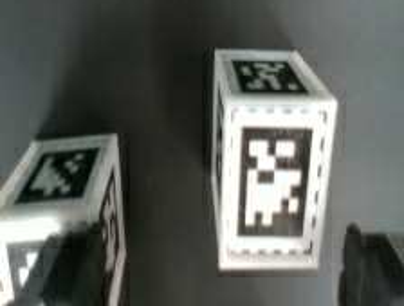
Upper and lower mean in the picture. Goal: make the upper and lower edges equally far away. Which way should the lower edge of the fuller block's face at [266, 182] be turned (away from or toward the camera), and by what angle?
Turn it 29 degrees toward the camera.
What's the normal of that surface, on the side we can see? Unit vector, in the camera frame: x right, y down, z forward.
x=0.05, y=0.42, z=-0.91
